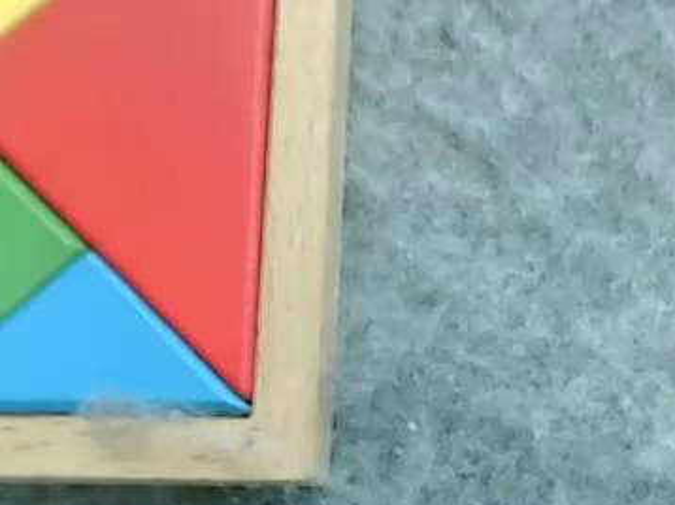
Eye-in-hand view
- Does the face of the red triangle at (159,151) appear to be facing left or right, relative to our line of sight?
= Left
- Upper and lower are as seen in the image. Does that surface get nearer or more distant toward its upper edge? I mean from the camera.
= More distant
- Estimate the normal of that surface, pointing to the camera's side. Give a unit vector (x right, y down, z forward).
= [-0.19, -0.35, -0.92]
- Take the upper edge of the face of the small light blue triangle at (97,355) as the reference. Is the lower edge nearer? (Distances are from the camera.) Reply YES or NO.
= YES
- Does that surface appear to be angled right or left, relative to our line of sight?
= Left
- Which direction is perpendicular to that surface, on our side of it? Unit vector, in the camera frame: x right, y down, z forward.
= [-0.22, -0.33, -0.92]
